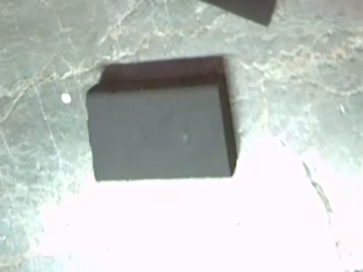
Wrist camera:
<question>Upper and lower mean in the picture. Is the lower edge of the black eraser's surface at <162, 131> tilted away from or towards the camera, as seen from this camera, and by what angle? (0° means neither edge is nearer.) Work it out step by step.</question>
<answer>Normal (right, down, forward): (-0.26, 0.38, -0.89)
Result: 23 deg away.</answer>
